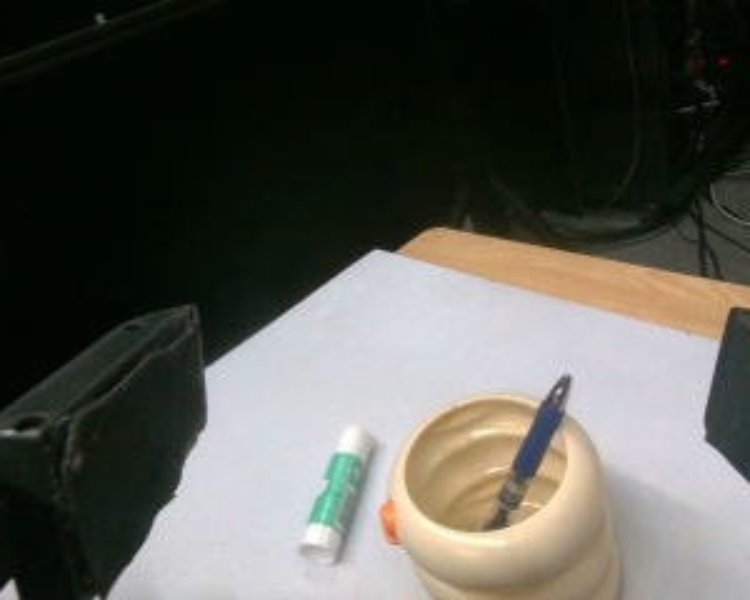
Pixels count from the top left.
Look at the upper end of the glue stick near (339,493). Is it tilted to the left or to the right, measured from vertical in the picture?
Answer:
Right.
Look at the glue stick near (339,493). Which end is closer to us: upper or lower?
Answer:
Lower.
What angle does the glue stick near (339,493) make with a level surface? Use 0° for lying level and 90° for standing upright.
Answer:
0 degrees.
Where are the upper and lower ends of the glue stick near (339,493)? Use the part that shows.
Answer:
(361,429) and (315,562)
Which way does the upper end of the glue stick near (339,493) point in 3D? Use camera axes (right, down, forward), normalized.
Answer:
(0.25, -0.58, 0.78)
